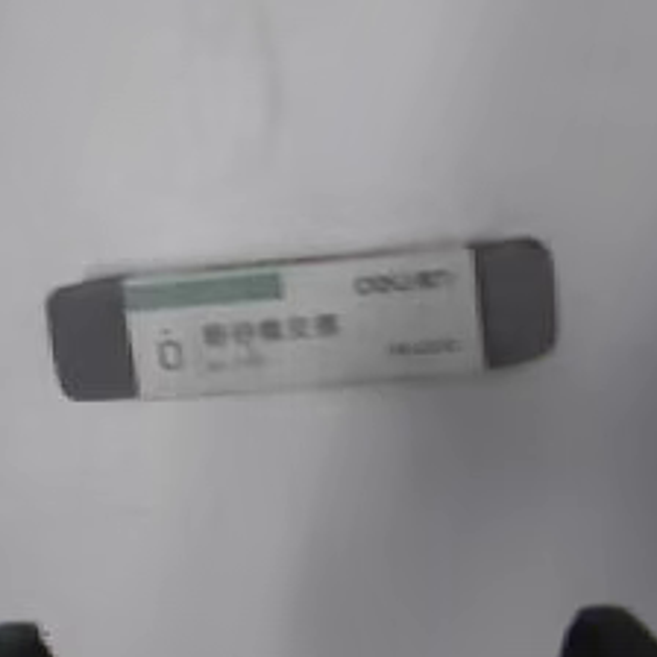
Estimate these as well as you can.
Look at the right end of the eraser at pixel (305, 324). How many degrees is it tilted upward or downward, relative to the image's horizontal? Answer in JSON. {"direction": "up", "degrees": 5}
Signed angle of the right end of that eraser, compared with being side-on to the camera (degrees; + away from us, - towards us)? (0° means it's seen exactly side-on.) -8
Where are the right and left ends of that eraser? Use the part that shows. (556, 301) and (53, 347)
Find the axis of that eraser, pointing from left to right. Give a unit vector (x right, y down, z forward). [0.99, -0.09, -0.12]
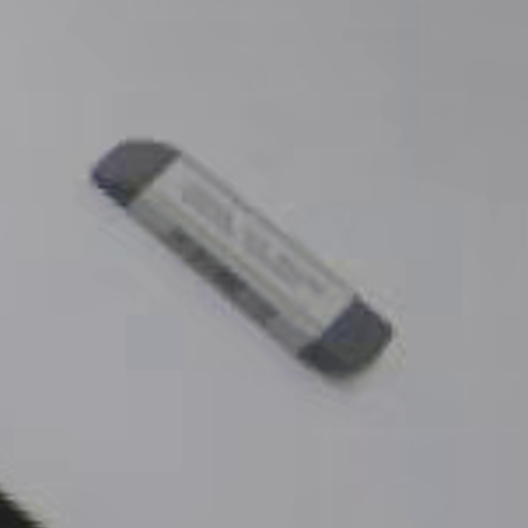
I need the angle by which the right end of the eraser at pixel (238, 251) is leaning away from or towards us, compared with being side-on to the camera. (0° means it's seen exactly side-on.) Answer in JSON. {"direction": "towards", "degrees": 1}
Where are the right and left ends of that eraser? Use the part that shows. (371, 362) and (114, 146)
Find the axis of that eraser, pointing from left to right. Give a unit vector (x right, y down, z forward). [0.73, 0.68, -0.01]
